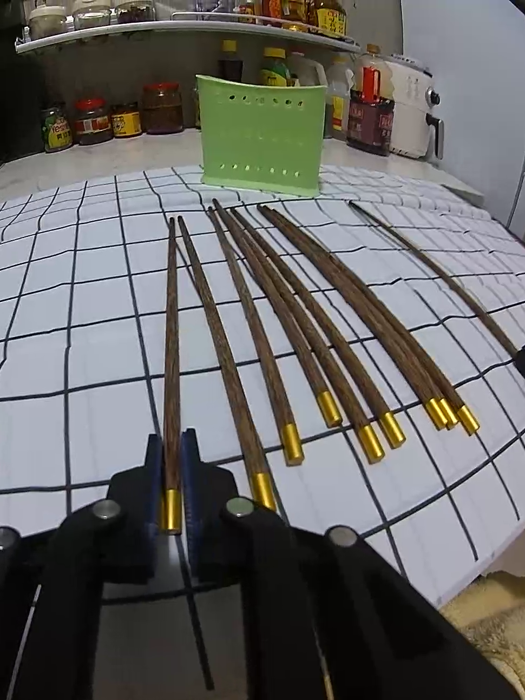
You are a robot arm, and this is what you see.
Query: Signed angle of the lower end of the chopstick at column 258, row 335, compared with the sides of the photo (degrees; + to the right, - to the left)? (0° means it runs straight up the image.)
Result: 19
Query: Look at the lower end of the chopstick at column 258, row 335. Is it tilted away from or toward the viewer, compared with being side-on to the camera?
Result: toward
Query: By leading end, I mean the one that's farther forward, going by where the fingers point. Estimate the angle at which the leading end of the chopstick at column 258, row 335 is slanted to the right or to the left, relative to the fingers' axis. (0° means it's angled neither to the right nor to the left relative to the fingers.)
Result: left by 2 degrees
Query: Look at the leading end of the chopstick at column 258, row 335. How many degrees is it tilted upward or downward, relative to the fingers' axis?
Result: up by 32 degrees
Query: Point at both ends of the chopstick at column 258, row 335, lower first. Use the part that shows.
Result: column 296, row 465 and column 210, row 208
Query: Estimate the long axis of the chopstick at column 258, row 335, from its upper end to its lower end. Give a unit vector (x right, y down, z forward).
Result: x=0.23, y=0.71, z=-0.67
